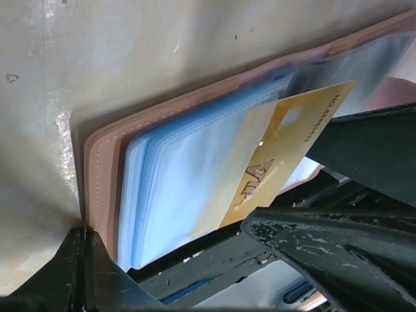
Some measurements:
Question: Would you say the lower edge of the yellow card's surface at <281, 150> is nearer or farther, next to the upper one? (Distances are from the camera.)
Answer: Farther.

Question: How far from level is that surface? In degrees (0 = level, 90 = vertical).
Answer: 1 degree.

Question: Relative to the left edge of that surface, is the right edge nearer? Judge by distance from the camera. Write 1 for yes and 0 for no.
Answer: 0

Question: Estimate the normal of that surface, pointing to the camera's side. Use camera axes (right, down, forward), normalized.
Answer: [0.62, 0.63, -0.48]

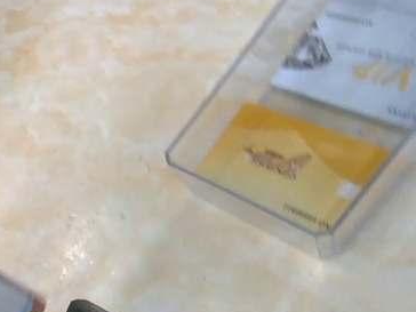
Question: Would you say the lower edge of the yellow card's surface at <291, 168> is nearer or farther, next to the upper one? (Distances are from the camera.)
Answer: Nearer.

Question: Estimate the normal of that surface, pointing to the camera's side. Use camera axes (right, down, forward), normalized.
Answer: [-0.20, -0.37, -0.91]

